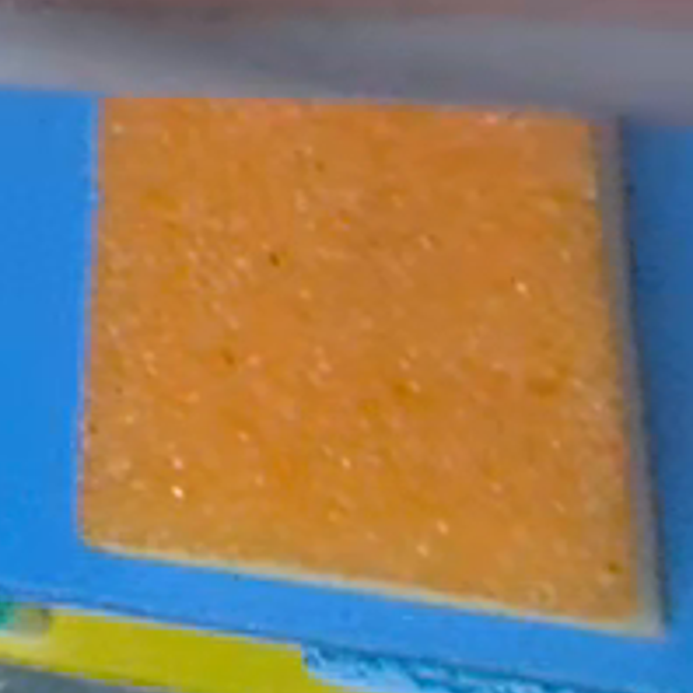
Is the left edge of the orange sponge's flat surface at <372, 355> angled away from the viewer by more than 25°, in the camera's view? no
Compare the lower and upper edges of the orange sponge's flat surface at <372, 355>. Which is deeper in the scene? upper
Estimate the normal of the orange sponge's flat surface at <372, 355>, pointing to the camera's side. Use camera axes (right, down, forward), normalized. [-0.27, -0.15, -0.95]
